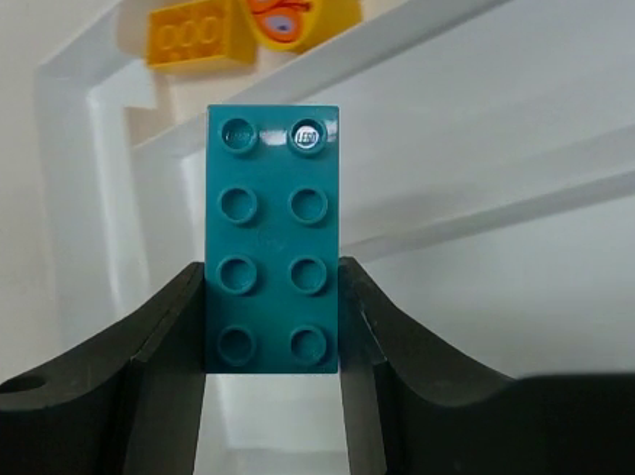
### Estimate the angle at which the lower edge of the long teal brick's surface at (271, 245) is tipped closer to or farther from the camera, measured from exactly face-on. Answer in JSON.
{"direction": "farther", "degrees": 2}

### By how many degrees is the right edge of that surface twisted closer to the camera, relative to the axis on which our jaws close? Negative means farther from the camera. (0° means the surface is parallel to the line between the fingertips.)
-2

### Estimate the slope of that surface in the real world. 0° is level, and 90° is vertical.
41 deg.

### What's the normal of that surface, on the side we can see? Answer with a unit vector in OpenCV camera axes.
(0.06, 0.02, -1.00)

